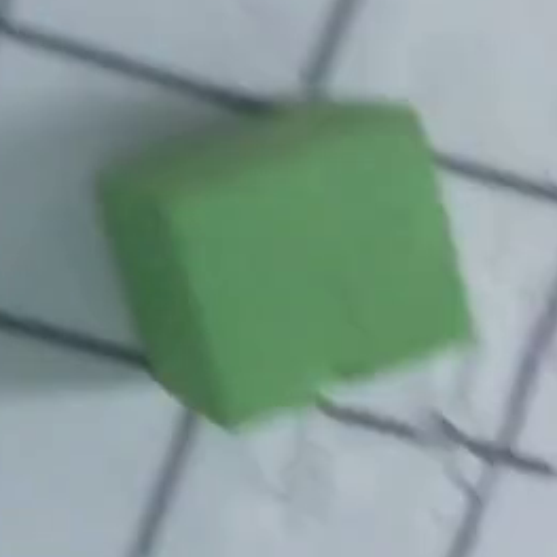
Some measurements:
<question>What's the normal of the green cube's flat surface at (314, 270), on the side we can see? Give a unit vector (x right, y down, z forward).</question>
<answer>[0.34, 0.14, -0.93]</answer>
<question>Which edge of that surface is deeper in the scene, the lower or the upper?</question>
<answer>The lower edge</answer>
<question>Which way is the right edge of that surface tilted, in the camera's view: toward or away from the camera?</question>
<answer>Away from the camera</answer>
